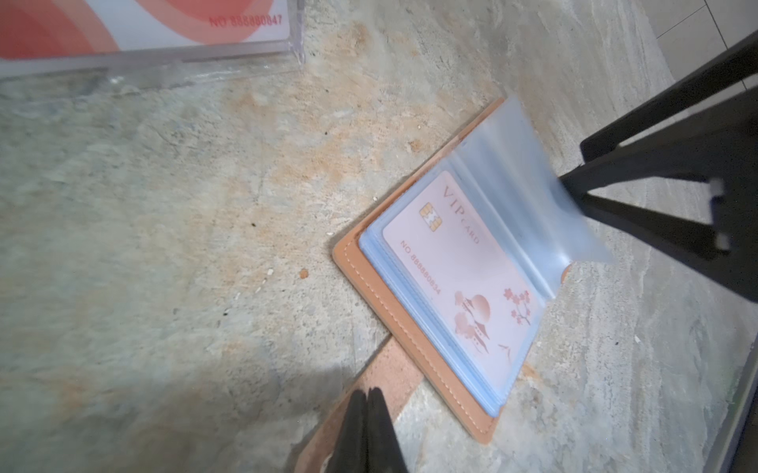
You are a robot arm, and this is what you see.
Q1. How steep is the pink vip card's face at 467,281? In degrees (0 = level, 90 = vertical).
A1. 0°

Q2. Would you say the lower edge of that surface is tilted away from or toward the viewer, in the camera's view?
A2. Toward

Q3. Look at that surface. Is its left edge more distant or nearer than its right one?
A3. Nearer

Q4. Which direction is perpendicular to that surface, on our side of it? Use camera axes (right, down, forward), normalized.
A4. x=0.45, y=-0.26, z=-0.85

